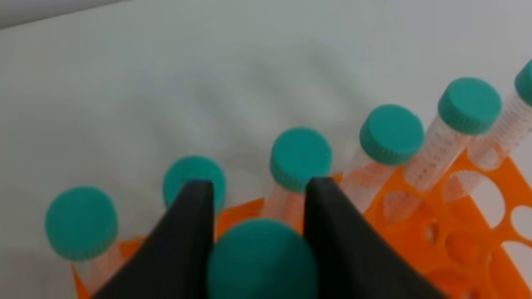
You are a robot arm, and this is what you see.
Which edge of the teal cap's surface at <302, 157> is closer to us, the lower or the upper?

Lower.

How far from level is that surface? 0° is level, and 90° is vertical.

0 degrees.

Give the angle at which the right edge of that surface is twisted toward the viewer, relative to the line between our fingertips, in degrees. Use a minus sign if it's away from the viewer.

-4

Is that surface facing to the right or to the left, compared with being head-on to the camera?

Right.

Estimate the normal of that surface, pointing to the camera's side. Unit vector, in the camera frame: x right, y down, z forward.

x=0.09, y=-0.47, z=-0.88

